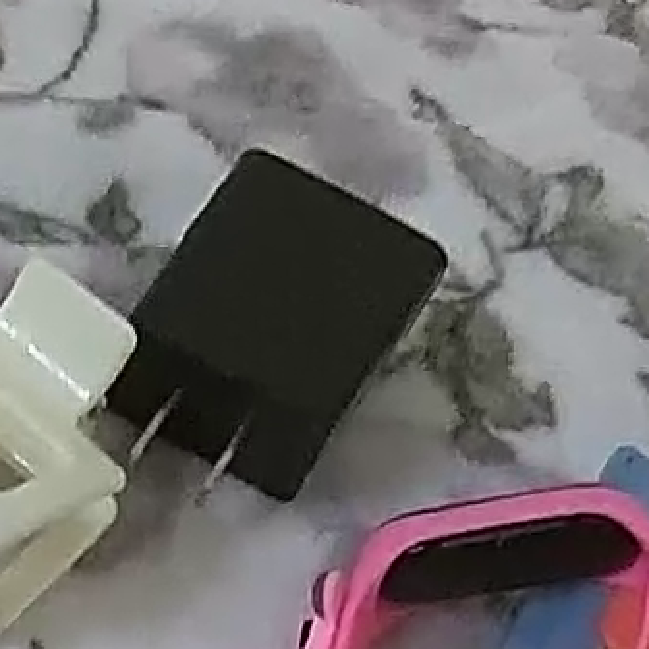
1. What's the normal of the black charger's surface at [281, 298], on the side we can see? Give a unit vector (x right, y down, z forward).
x=0.26, y=-0.58, z=-0.78
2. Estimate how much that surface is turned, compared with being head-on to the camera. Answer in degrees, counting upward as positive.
38
